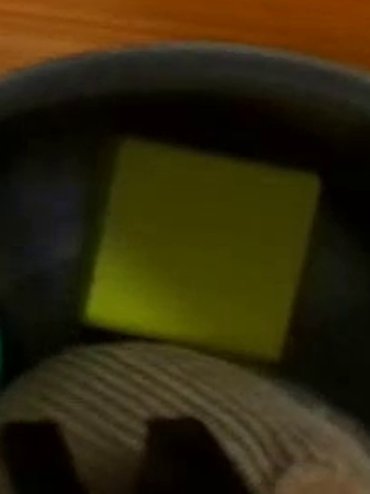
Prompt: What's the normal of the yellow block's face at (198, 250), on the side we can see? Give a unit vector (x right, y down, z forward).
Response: (0.17, 0.07, -0.98)

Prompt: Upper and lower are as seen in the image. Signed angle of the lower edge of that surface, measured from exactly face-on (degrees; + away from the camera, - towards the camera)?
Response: 4

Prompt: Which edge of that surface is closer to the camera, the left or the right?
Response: left

